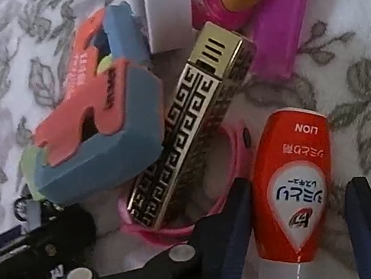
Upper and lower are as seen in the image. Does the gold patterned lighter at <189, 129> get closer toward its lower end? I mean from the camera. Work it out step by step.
Ends: lower <152, 229>; upper <232, 31>
Axis, upper to lower (right, down, forward): x=-0.36, y=0.87, z=0.34
Result: no

